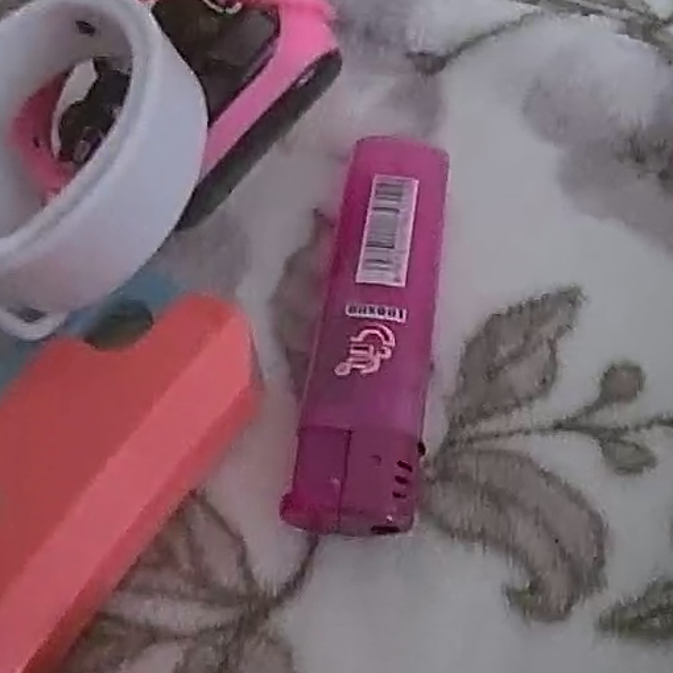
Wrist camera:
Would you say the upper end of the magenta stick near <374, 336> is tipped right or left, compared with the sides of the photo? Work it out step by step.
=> Ends: upper <404, 138>; lower <343, 536>
Result: Right.
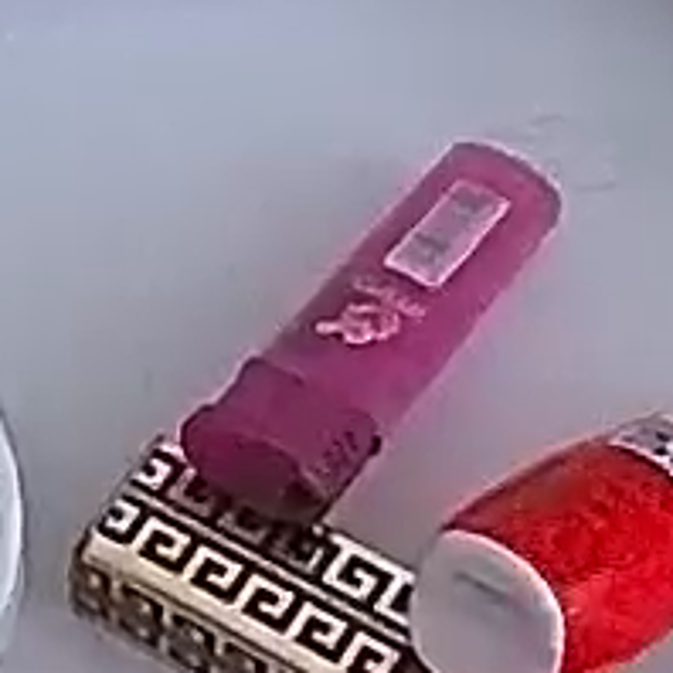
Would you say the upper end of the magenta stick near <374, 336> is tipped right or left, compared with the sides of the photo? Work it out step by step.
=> Ends: upper <522, 156>; lower <225, 516>
Result: Right.
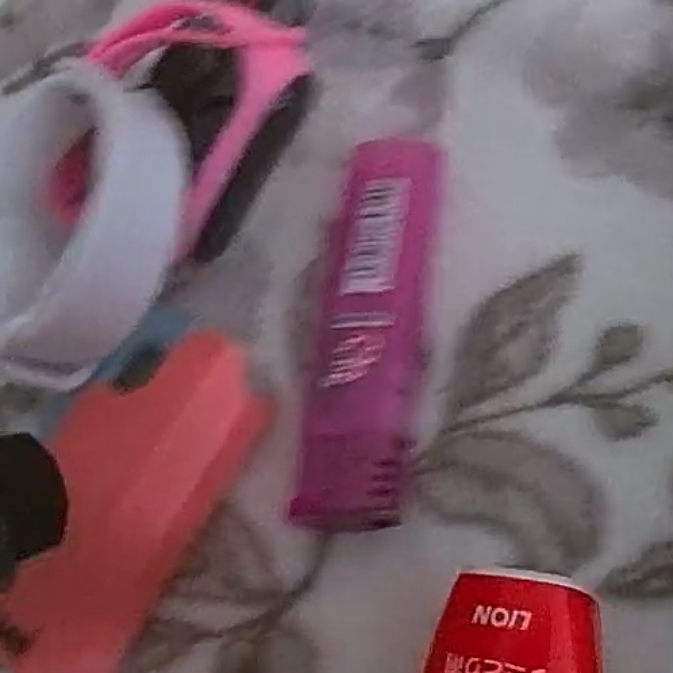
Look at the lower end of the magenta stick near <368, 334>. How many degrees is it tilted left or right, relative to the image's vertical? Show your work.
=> Ends: lower <351, 534>; upper <390, 135>
Result: Left by 6°.
